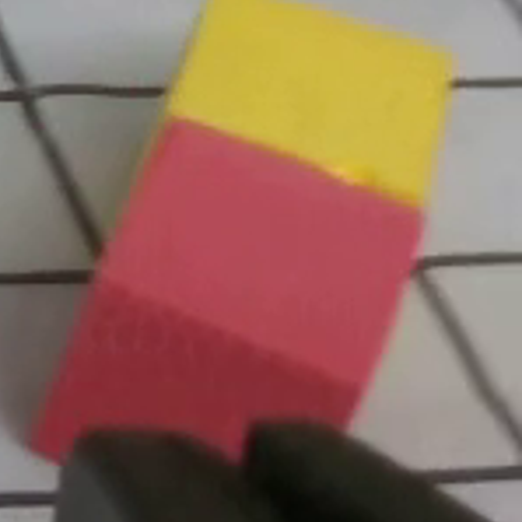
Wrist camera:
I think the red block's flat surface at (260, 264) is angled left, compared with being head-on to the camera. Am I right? No.
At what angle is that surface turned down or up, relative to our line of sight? Up by 43 deg.
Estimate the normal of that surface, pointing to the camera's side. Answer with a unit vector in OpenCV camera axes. [0.31, -0.66, -0.69]
